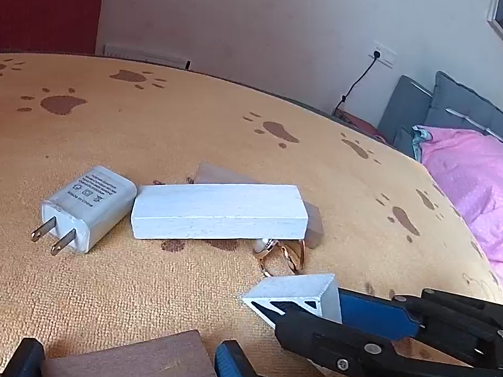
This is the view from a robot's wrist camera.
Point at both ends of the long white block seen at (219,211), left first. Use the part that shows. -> (131,215) and (307,210)
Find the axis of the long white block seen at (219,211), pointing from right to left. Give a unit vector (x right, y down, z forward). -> [-0.99, 0.03, -0.16]
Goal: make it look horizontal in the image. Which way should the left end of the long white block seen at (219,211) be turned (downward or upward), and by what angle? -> Turn it up by 2°
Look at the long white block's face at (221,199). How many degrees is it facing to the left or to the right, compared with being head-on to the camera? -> Right by 2°
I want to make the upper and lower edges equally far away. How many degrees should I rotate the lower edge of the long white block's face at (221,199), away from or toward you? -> Turn it away from me by 52°
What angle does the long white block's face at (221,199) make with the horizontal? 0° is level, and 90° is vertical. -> 19°
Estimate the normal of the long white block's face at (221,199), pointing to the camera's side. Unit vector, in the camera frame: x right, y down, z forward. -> [0.07, -0.81, -0.58]
